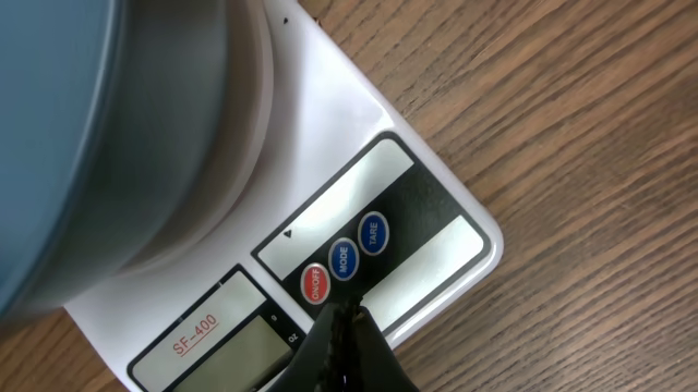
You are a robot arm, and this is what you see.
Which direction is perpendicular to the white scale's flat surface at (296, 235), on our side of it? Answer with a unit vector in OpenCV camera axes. (-0.10, 0.10, -0.99)
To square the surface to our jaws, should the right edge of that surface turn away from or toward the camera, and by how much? Turn it away from the camera by 6 deg.
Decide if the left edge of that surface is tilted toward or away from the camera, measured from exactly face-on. Away.
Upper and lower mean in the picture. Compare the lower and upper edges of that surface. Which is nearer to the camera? Upper.
